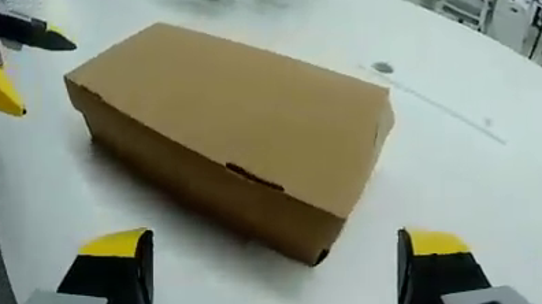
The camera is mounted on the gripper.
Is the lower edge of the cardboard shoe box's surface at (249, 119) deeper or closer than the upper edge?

Closer.

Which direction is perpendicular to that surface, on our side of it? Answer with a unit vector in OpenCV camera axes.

[0.06, -0.68, -0.73]

